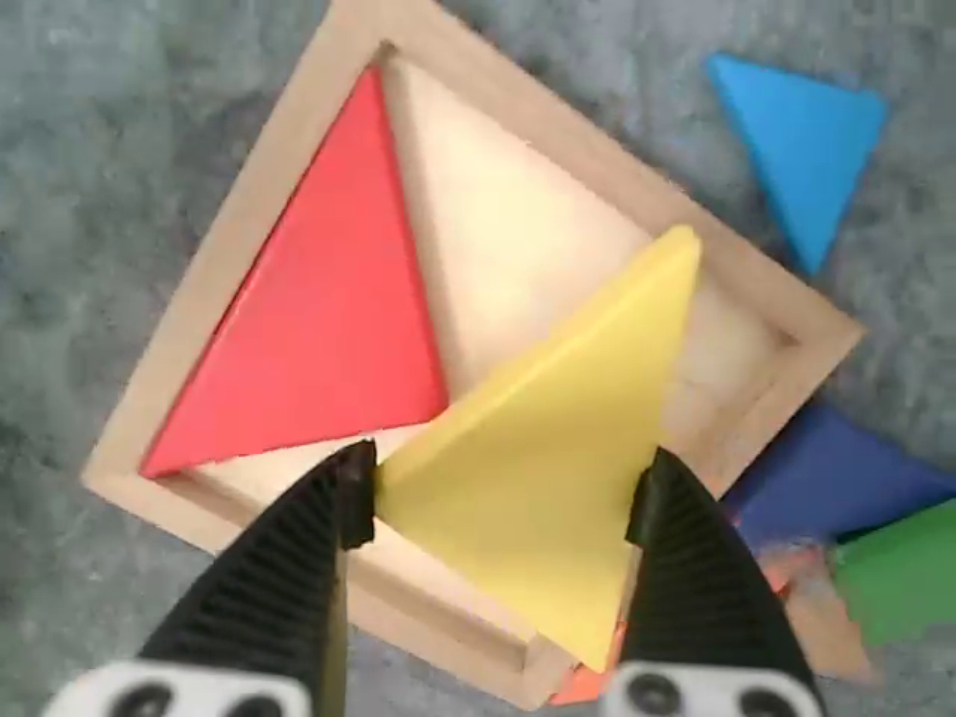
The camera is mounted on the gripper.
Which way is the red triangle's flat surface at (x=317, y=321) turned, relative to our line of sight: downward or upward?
downward
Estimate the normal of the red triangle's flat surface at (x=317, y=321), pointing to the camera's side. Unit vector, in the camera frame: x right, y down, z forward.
(-0.02, 0.25, -0.97)
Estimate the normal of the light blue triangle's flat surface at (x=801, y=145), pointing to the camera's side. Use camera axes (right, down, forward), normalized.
(-0.08, 0.27, -0.96)
